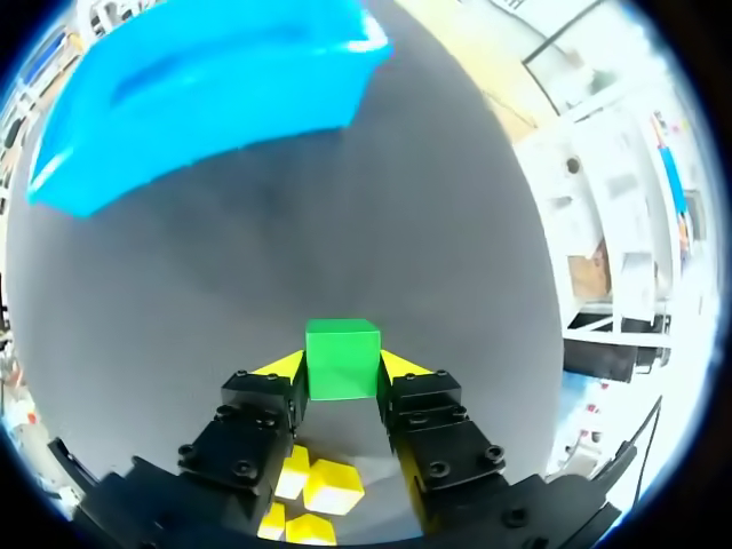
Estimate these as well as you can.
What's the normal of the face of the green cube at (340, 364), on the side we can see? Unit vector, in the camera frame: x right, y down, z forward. (0.17, 0.04, -0.98)
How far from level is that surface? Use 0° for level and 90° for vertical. 6 degrees
